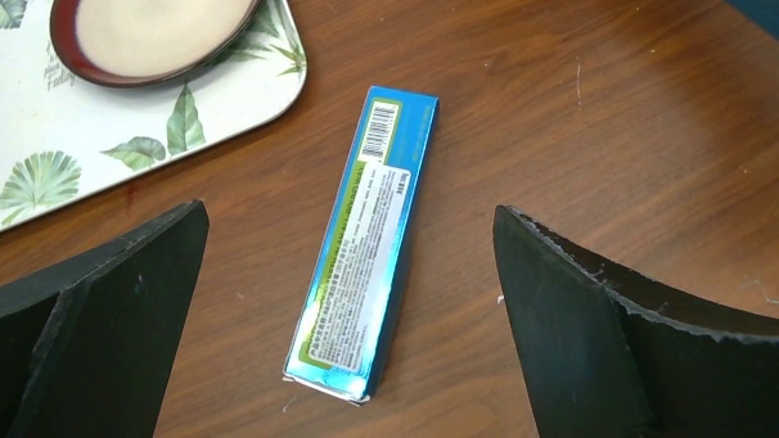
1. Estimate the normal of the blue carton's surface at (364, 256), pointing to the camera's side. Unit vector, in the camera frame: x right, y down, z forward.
x=-0.13, y=-0.25, z=-0.96
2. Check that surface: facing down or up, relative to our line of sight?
up
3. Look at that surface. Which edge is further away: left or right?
the left edge
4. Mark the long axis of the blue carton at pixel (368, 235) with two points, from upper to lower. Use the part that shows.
(399, 88) and (332, 398)
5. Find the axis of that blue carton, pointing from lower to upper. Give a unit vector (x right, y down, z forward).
x=0.20, y=-0.96, z=0.21
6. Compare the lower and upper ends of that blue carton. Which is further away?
the upper end
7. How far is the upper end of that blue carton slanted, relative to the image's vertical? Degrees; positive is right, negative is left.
12
